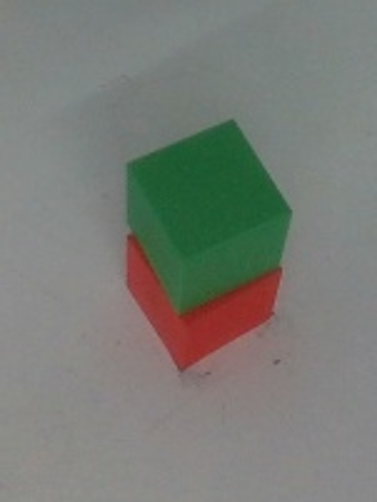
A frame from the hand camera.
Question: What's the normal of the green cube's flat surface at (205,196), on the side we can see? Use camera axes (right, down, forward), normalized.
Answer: (0.01, -0.41, -0.91)

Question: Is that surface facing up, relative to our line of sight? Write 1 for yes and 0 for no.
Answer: 1

